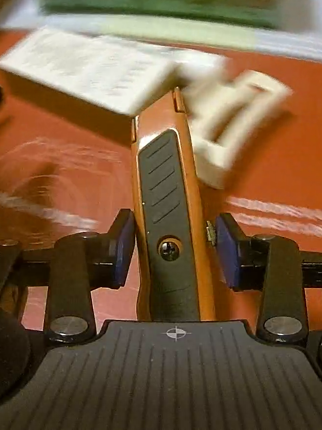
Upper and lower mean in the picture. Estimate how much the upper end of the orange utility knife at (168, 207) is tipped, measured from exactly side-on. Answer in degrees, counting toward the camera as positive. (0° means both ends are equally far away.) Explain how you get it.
Ends: upper (154, 90); lower (182, 323)
Axis, lower to upper (right, down, forward): [-0.10, -0.92, 0.37]
Result: -26
